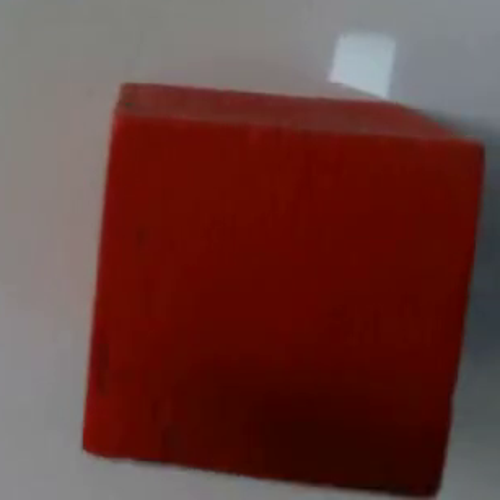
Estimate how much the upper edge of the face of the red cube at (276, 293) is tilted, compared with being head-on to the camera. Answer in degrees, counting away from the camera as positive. -13
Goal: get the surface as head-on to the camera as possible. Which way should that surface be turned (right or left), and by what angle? Turn it 5° left
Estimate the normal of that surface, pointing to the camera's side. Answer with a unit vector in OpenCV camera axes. (0.07, 0.19, -0.98)
